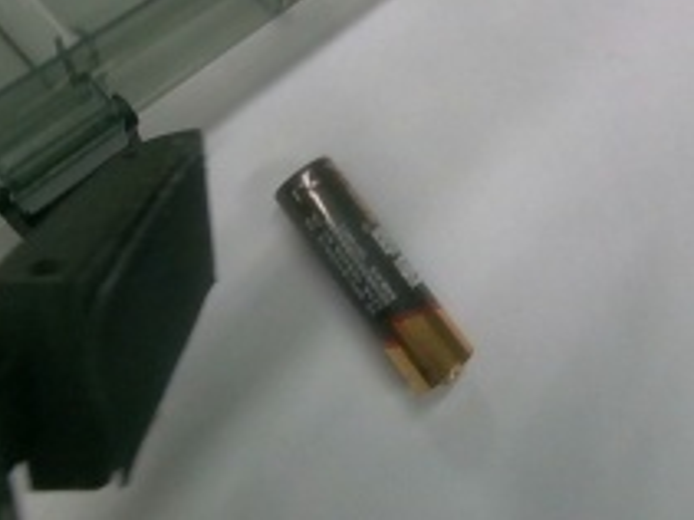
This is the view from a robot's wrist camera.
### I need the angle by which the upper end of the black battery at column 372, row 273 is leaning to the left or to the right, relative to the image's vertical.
to the left by 35°

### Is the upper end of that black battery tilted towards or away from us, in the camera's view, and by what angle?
away from us by 3°

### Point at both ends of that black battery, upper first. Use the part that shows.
column 298, row 170 and column 449, row 382

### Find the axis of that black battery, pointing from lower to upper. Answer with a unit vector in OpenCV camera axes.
(-0.58, -0.81, 0.09)

